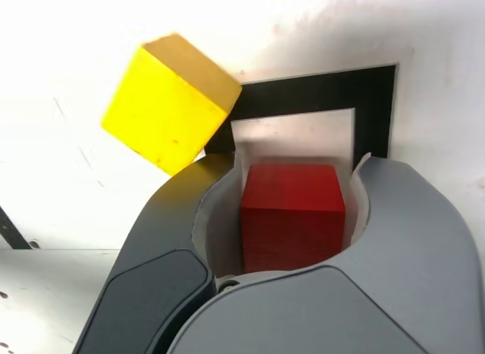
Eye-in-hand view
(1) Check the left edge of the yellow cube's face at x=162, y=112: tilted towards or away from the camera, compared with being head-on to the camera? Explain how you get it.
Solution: Normal (right, down, forward): [-0.12, 0.48, -0.87]
Result: Away.
